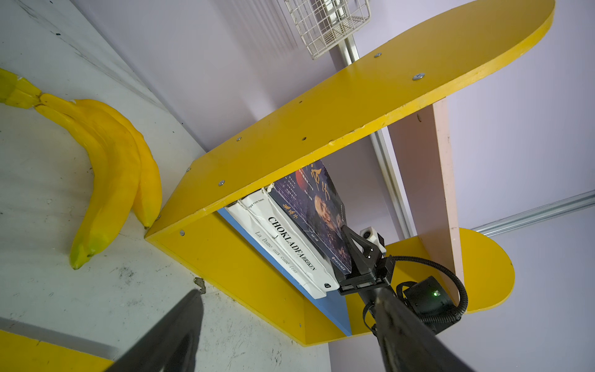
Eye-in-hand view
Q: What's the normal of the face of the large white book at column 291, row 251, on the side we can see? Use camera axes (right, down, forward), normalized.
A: [0.02, 0.62, -0.79]
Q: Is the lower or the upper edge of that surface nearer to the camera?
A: Upper
